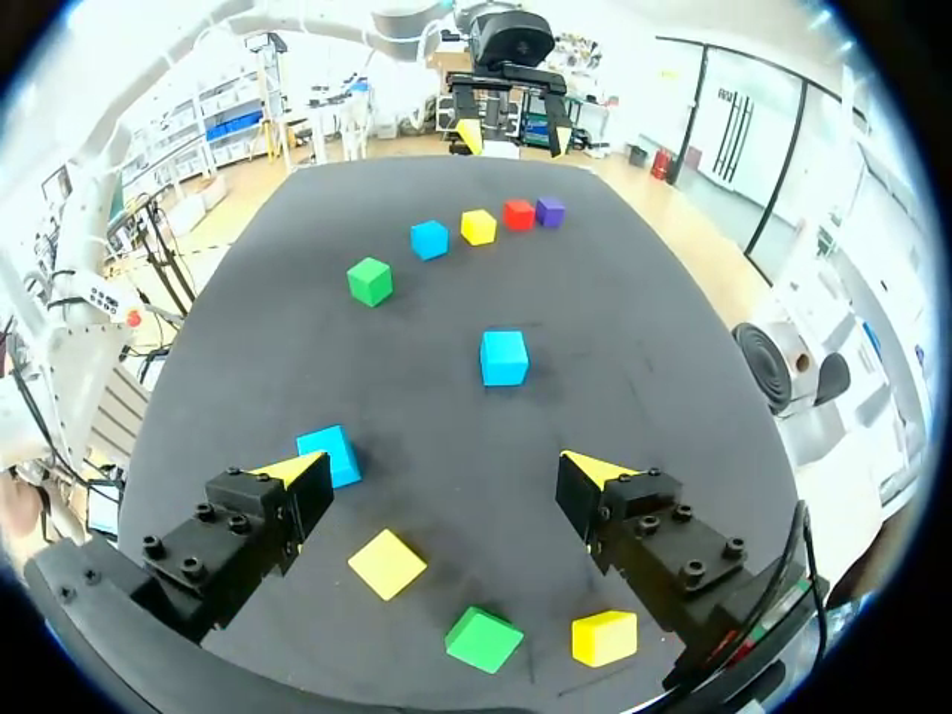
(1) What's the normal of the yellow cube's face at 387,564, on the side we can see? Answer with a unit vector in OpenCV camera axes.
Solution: x=0.11, y=-0.62, z=-0.78
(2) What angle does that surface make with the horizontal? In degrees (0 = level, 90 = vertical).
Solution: 2°
